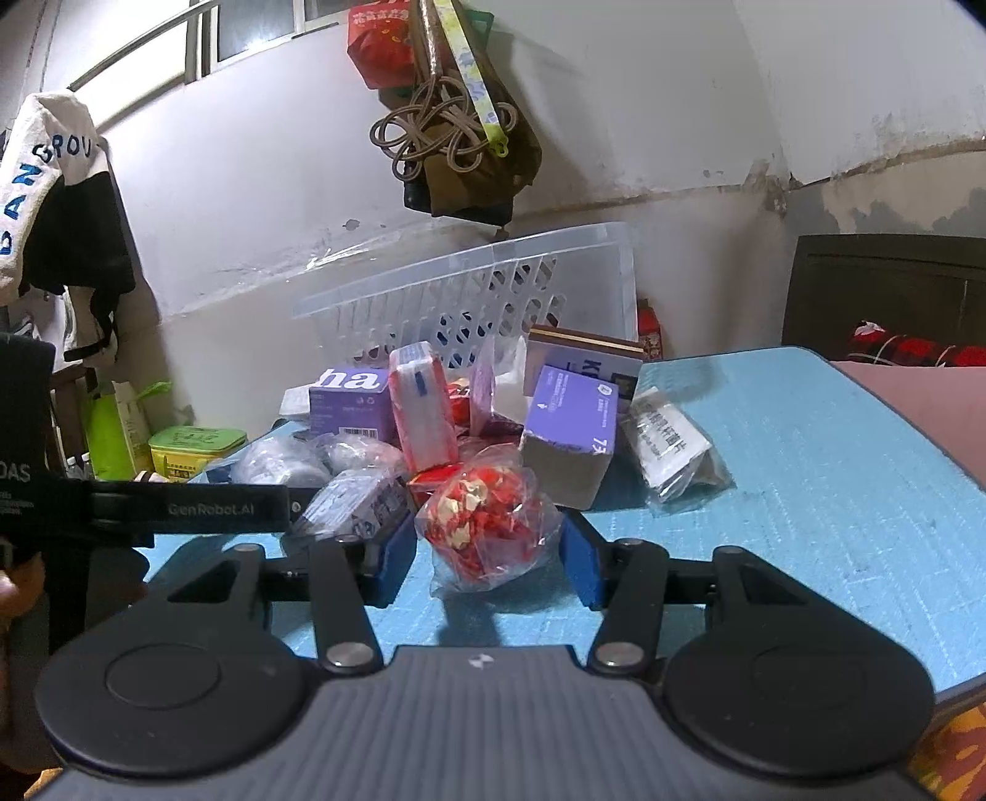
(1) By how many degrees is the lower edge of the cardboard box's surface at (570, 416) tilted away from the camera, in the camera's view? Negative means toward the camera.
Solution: -50
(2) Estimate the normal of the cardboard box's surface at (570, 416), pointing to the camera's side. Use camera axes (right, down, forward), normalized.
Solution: [0.08, -0.77, -0.63]
